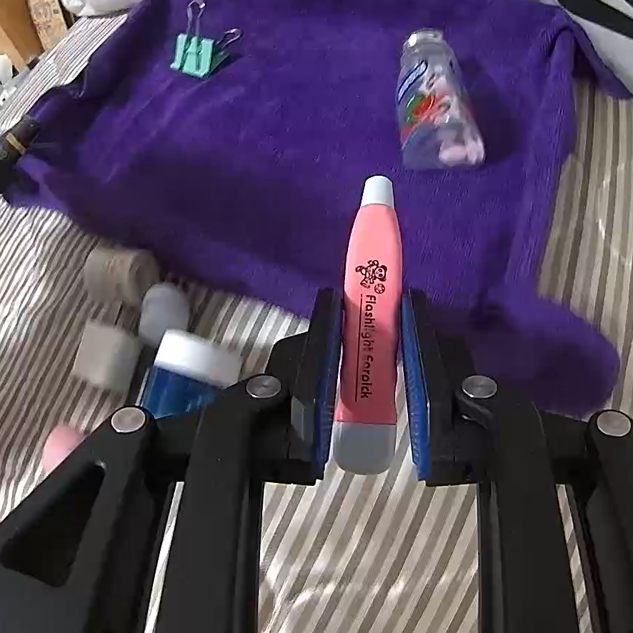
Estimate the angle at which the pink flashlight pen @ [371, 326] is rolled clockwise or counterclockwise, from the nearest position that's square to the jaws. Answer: 4 deg clockwise
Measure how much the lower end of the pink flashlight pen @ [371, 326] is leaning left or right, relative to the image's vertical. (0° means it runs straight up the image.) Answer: 3 deg left
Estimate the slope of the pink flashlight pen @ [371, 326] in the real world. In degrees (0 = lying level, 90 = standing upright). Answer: 5 deg
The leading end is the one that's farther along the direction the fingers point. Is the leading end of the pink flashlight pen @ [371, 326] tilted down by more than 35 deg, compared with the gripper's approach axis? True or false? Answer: false
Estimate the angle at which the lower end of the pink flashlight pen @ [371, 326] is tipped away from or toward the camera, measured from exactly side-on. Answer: 13 deg toward
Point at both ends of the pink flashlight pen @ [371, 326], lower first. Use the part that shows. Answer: [362, 474] and [379, 175]
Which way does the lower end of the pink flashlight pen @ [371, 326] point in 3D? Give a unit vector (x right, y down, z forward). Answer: x=-0.10, y=0.97, z=-0.21
